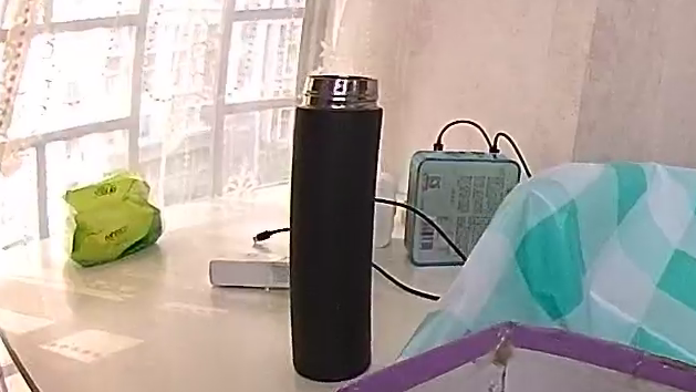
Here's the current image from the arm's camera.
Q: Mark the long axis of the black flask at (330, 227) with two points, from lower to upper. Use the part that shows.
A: (331, 381) and (343, 74)
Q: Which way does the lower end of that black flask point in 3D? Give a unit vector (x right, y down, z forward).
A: (-0.04, 0.98, 0.20)
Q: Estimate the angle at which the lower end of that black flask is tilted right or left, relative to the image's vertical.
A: 2° left
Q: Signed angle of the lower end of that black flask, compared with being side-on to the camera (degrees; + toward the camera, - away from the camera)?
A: -15
